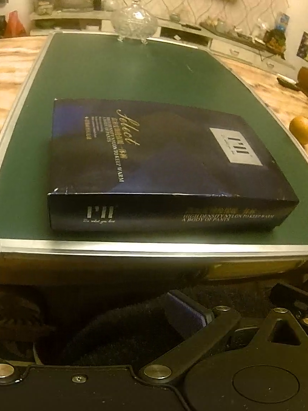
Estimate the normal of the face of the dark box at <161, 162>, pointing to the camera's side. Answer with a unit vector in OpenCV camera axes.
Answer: x=0.25, y=-0.63, z=-0.73
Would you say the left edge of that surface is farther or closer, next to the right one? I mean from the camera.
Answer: closer
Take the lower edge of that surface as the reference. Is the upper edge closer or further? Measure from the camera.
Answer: further
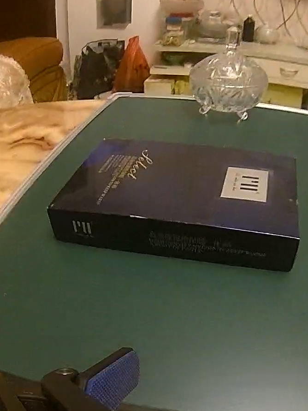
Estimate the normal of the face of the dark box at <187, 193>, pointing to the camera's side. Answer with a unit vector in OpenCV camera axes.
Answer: x=-0.07, y=-0.79, z=-0.61
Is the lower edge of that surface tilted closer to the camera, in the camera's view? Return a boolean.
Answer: true
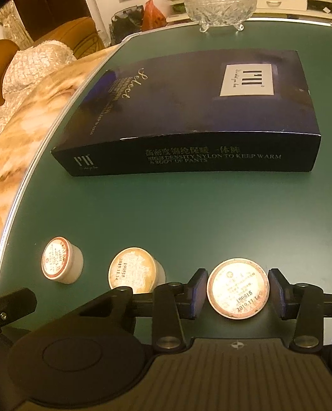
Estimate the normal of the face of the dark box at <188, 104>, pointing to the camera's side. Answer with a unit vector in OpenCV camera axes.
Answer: x=-0.33, y=-0.47, z=-0.82
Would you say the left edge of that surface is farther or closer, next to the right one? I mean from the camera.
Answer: farther
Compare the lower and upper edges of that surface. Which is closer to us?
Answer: lower
